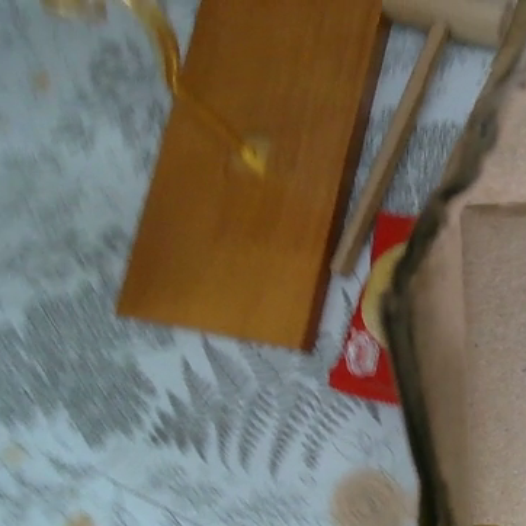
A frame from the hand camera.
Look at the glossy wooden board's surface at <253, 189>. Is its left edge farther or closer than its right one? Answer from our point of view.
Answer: Farther
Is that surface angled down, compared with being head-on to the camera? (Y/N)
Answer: N
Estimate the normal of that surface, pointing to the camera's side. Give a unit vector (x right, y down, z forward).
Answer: (-0.46, -0.27, -0.84)
